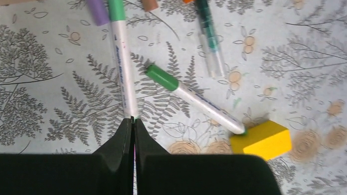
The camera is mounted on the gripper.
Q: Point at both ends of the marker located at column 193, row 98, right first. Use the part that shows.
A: column 245, row 132 and column 147, row 68
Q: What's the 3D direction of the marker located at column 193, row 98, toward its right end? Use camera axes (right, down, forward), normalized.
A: [0.78, 0.50, 0.38]
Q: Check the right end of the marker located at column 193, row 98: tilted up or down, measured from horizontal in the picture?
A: down
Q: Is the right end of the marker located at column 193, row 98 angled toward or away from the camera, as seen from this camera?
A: away from the camera
